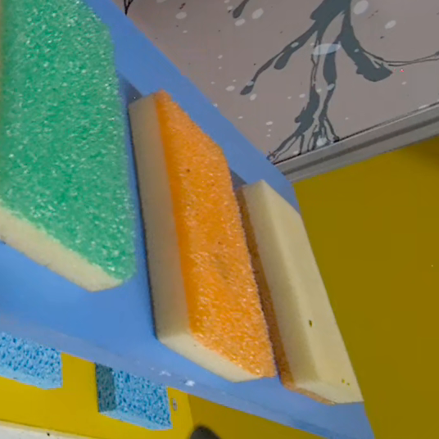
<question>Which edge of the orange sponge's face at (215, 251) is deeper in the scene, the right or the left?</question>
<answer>Right</answer>
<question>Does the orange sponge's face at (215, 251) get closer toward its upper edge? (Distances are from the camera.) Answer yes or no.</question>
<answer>No</answer>
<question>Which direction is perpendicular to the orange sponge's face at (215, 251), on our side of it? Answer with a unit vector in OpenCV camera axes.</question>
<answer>x=0.89, y=-0.32, z=-0.31</answer>
